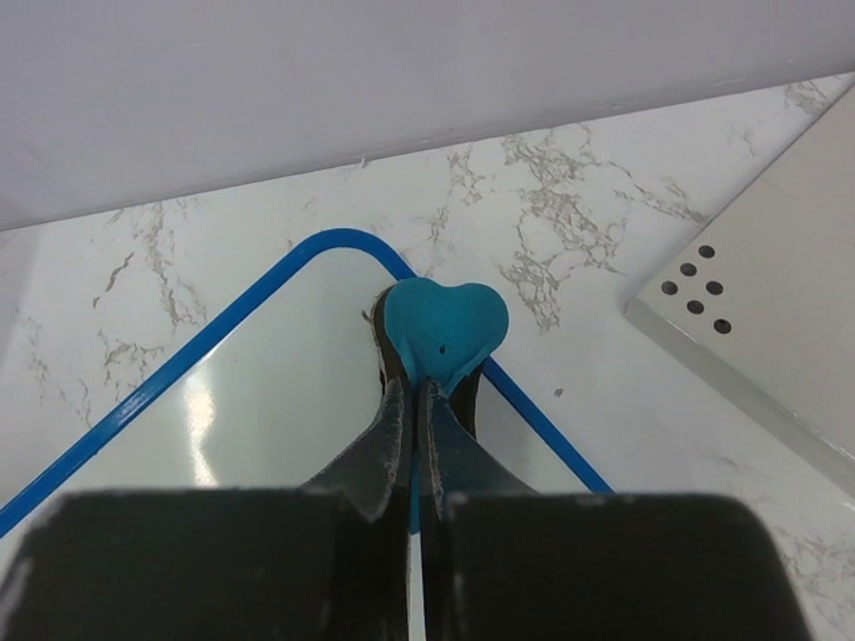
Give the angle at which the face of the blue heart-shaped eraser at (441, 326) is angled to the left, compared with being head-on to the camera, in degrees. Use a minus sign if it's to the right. -6
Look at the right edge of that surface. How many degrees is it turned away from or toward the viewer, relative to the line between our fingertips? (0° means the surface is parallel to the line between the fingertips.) away by 4 degrees
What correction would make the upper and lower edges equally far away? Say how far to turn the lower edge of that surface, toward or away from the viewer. turn it away from the viewer by 6 degrees
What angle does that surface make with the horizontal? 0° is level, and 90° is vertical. 22 degrees
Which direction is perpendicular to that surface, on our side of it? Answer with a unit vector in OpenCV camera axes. x=0.07, y=-0.11, z=-0.99
